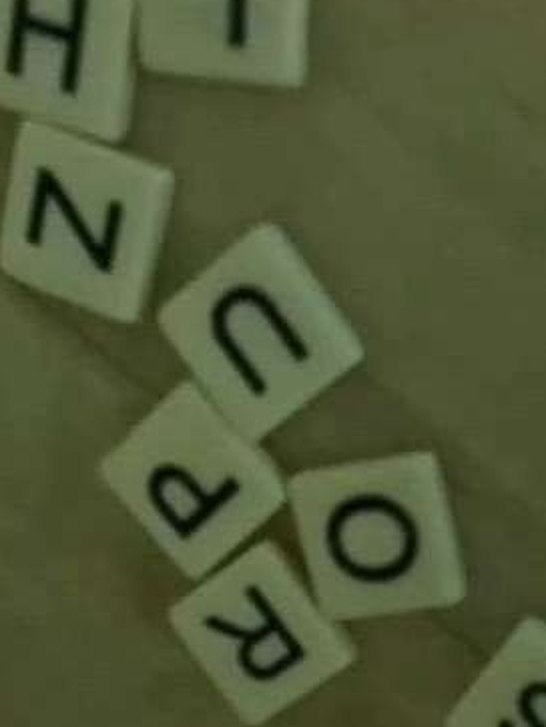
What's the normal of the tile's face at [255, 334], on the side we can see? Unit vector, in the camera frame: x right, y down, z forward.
x=-0.41, y=0.20, z=-0.89
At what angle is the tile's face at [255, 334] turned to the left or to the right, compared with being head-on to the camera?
To the left by 25 degrees.
